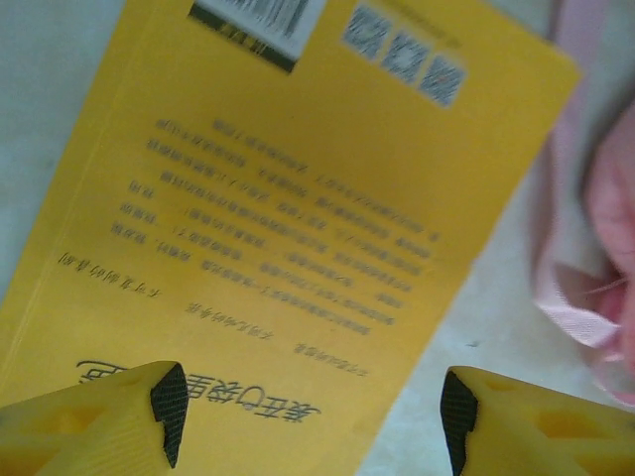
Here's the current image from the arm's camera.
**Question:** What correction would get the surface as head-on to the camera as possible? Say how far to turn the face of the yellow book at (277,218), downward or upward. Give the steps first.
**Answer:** Normal (right, down, forward): (0.23, 0.21, -0.95)
Result: turn it 9 deg up

